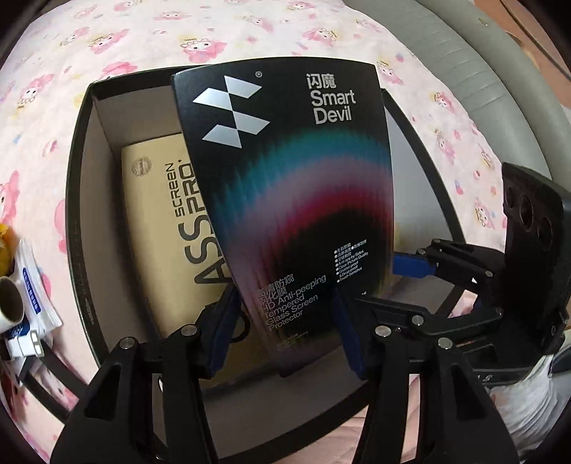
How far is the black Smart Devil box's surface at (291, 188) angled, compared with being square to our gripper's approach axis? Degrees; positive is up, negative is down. -3
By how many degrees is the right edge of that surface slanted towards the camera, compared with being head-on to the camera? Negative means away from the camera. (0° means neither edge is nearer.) -28
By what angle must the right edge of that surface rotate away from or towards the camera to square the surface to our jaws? turn it towards the camera by 25 deg
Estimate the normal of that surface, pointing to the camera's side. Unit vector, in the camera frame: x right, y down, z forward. (0.44, 0.27, -0.85)
